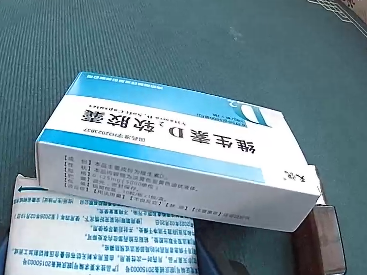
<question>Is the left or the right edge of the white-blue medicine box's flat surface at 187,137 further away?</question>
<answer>right</answer>
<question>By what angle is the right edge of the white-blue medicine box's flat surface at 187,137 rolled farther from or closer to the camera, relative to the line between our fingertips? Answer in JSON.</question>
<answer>{"direction": "farther", "degrees": 4}</answer>
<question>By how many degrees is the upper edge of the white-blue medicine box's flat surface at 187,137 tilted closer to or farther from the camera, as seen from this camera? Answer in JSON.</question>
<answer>{"direction": "farther", "degrees": 53}</answer>
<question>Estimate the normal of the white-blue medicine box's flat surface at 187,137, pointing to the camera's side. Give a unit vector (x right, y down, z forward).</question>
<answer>(0.25, -0.77, -0.59)</answer>
